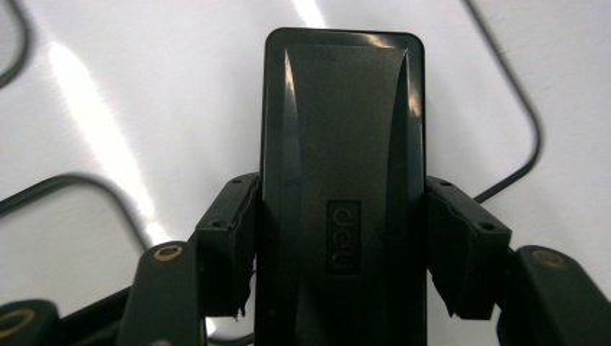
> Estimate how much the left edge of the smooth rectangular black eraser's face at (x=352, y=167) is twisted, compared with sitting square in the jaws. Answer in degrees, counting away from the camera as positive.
1
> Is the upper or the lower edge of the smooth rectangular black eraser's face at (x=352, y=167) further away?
Upper
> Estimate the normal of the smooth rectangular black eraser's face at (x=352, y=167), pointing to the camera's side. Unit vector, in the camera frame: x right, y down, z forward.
(0.00, -0.14, -0.99)
